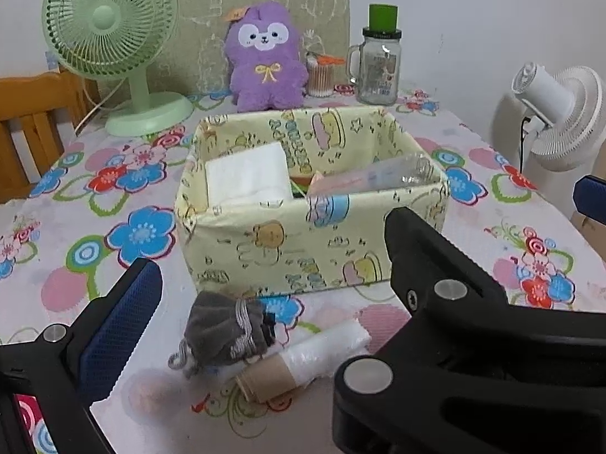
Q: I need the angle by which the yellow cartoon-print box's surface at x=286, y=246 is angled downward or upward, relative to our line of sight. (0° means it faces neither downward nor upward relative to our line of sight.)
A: 46 deg downward.
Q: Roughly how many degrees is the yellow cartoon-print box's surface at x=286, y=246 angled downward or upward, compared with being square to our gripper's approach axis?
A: 17 deg downward.
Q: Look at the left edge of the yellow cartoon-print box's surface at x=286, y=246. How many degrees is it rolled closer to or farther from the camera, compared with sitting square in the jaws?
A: 9 deg closer to the camera.
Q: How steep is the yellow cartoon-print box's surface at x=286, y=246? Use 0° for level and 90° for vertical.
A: 89 deg.
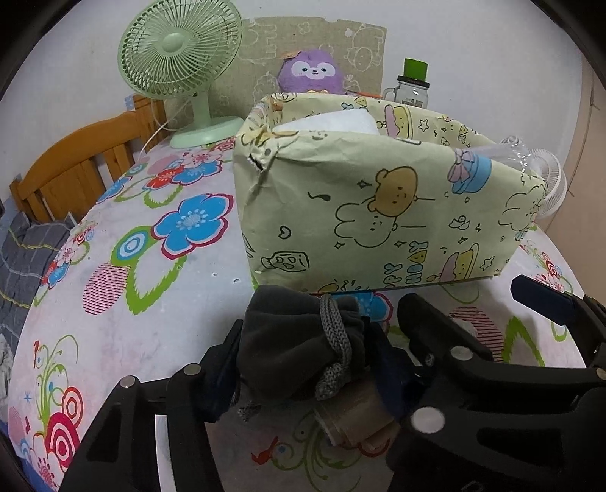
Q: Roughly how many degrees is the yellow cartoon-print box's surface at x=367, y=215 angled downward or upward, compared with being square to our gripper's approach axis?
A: 35 deg downward.
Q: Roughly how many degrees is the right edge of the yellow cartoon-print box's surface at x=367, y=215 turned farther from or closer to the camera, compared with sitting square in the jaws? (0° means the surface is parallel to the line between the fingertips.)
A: 6 deg farther from the camera.
